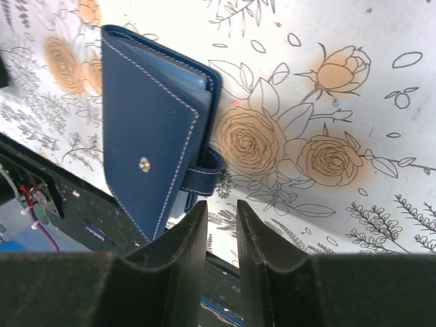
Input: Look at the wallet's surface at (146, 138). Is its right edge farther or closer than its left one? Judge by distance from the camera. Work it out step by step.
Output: Normal (right, down, forward): [-0.66, 0.29, -0.69]
Result: closer
